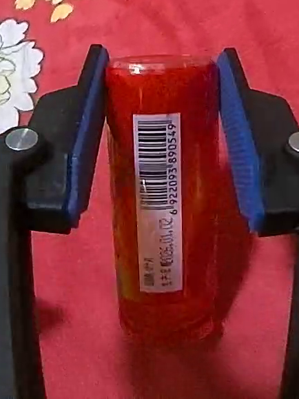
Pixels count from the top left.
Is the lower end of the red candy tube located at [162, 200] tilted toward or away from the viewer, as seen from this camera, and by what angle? Away from the viewer by 28 degrees
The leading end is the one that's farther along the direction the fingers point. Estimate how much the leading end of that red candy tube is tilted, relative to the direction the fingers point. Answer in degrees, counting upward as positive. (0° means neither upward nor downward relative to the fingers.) 66
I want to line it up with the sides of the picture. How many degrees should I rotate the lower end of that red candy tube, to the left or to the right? Turn it to the left by 1 degree
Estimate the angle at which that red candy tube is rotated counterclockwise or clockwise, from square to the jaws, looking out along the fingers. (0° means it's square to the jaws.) Counterclockwise by 1 degree
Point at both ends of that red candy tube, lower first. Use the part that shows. [166, 341] and [160, 56]
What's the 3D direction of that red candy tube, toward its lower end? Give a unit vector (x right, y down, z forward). [0.02, 0.91, 0.41]
